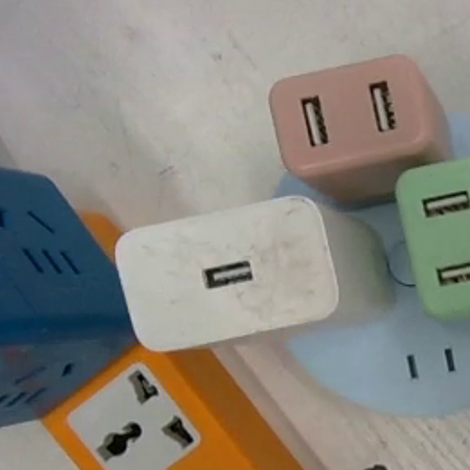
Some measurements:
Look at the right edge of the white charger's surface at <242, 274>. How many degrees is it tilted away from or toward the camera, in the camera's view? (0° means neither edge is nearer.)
25 deg toward
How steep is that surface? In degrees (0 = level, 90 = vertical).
1 deg
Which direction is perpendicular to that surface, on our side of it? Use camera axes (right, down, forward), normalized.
x=-0.43, y=-0.09, z=-0.90
